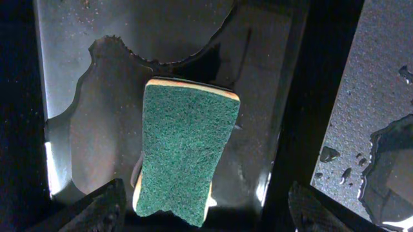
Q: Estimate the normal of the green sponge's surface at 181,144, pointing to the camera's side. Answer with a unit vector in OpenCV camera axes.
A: [0.08, 0.29, -0.95]
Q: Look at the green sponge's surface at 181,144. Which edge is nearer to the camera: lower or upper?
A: the upper edge
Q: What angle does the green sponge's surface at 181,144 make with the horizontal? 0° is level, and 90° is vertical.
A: 2°
